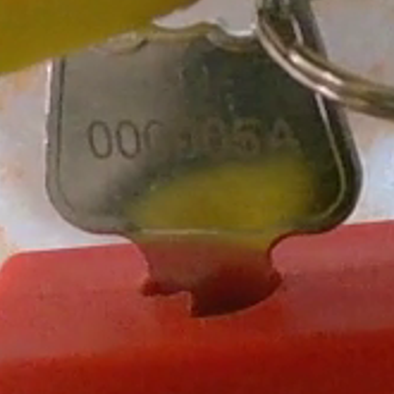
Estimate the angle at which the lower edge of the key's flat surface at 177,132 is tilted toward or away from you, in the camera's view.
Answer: 4 degrees away
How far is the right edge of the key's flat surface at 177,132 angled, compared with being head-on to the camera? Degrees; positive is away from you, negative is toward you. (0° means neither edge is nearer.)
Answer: -8
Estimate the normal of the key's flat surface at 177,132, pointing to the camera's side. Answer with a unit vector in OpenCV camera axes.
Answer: [-0.13, 0.13, -0.98]
